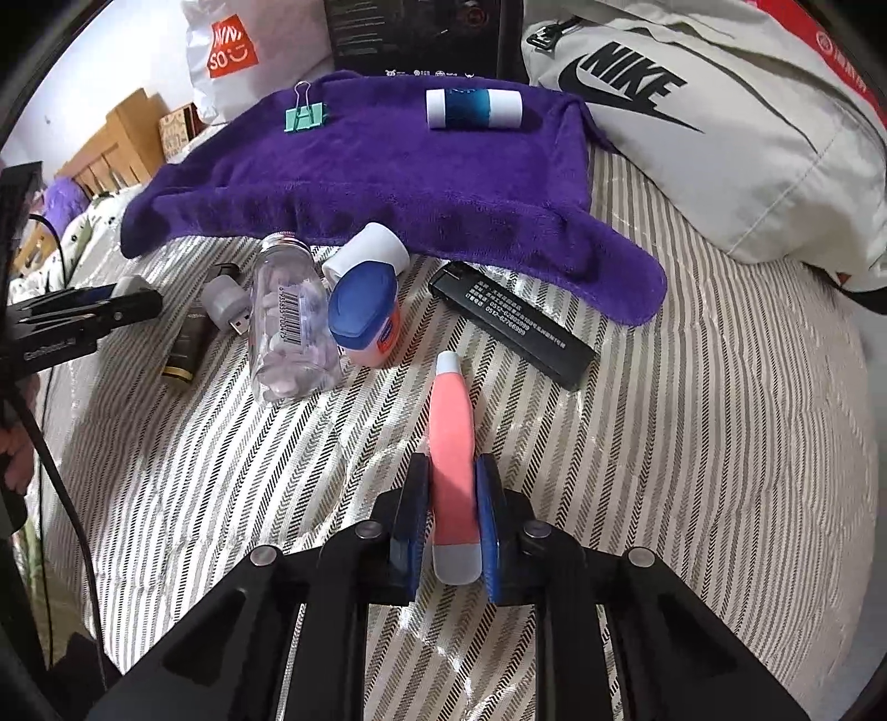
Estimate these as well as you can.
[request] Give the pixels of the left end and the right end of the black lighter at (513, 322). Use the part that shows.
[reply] (436, 269) and (588, 379)
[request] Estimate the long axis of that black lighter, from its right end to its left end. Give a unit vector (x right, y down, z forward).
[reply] [-0.75, -0.59, 0.31]
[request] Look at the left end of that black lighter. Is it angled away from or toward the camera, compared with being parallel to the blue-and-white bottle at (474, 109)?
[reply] Away
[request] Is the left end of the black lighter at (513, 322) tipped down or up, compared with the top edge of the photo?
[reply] Up
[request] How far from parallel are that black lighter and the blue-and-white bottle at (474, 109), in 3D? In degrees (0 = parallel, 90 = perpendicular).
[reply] 43 deg
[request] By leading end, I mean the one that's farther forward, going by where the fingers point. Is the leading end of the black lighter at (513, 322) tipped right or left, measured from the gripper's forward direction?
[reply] Left
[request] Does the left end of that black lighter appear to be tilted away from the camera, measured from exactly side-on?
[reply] Yes
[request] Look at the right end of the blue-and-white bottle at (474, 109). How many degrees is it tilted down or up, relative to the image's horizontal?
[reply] 0 deg
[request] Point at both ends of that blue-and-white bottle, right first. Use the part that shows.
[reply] (523, 111) and (425, 111)
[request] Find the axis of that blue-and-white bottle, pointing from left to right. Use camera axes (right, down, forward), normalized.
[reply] [1.00, -0.04, -0.03]
